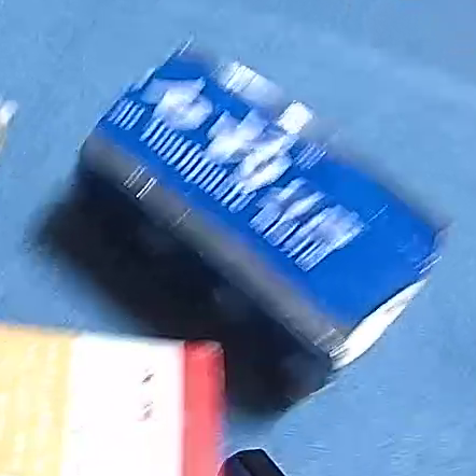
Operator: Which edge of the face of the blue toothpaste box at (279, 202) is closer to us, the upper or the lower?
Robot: lower
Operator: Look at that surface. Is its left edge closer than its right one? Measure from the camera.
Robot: yep
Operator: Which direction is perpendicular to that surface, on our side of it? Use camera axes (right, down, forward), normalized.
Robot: (0.24, -0.58, -0.77)
